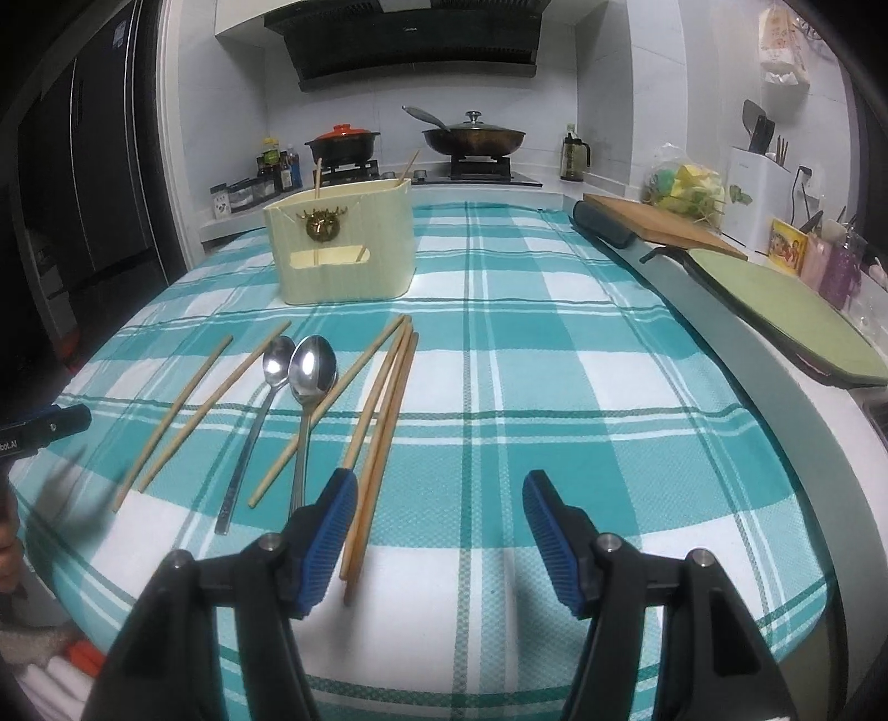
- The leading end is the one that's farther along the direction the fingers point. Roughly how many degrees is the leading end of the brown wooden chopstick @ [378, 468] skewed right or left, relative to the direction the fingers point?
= 6 degrees right.
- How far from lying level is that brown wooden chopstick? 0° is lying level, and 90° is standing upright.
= 1 degree.
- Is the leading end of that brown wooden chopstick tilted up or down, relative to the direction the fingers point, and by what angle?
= 25 degrees up.
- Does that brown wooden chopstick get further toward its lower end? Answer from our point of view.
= No.
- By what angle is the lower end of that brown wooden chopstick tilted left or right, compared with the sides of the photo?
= 14 degrees left.
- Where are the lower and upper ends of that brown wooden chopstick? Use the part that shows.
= [346, 604] and [415, 332]
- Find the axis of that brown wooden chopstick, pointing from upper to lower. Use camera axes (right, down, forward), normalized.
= x=-0.08, y=0.58, z=-0.81
